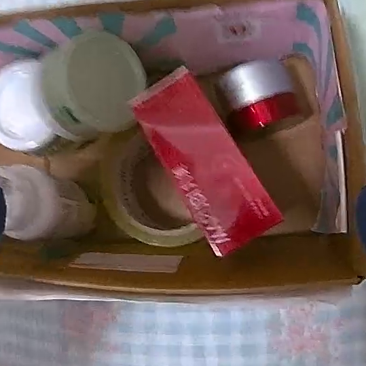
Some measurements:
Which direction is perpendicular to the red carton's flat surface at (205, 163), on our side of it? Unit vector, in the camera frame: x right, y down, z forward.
(-0.16, -0.05, -0.99)

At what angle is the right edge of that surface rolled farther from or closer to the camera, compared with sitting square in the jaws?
10 degrees closer.

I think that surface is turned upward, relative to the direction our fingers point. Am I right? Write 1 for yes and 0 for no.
1

